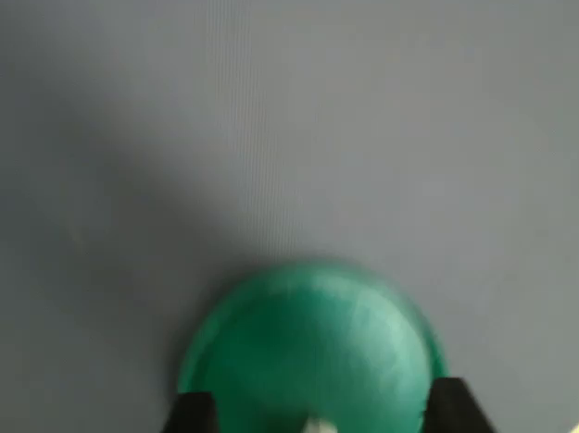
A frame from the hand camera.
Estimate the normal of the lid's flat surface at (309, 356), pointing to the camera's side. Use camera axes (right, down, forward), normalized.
(0.06, 0.13, -0.99)
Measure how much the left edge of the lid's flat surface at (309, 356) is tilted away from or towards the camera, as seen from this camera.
Towards by 6 degrees.
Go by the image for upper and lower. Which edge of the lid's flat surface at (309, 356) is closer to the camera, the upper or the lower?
Upper.
